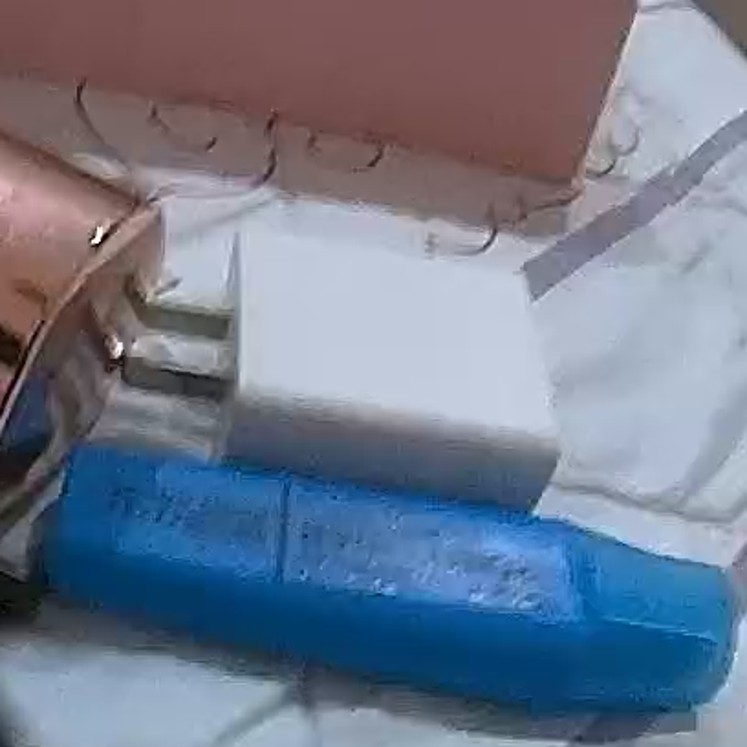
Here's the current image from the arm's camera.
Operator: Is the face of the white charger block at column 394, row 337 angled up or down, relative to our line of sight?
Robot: up
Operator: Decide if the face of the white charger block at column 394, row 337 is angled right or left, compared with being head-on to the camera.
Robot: right
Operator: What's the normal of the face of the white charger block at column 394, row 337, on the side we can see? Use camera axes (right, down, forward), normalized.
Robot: [0.29, -0.68, -0.67]
